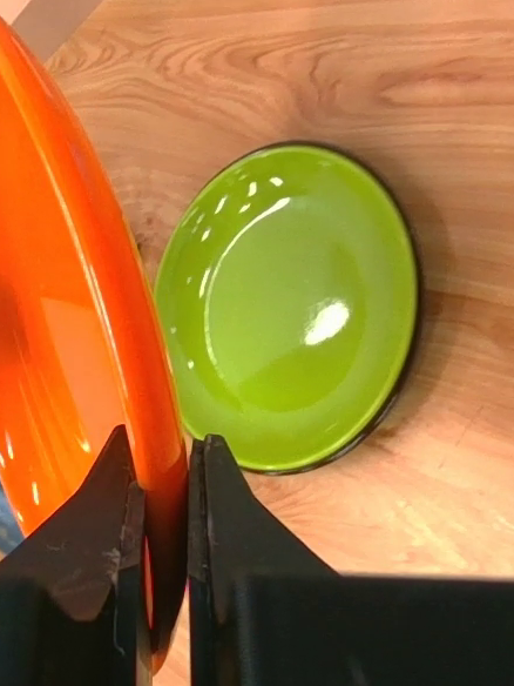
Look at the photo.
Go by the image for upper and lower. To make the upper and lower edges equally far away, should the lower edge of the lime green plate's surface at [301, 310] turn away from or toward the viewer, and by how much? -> turn it away from the viewer by 8 degrees
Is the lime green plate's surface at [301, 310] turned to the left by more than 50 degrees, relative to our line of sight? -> no
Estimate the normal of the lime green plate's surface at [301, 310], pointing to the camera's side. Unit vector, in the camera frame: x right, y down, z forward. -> (-0.61, -0.09, -0.79)
